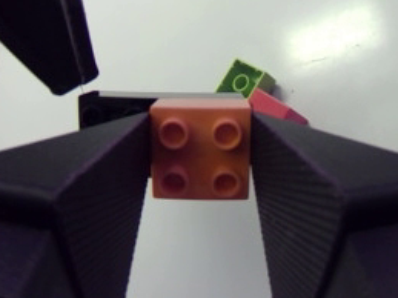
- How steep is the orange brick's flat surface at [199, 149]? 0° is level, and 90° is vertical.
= 44 deg
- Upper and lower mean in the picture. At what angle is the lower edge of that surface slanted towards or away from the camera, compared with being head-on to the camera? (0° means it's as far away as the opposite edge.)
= 18 deg away from the camera
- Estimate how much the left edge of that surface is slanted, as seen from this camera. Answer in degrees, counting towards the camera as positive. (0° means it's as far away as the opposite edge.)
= -4
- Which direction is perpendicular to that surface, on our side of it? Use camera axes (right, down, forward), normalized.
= x=-0.07, y=0.30, z=-0.95
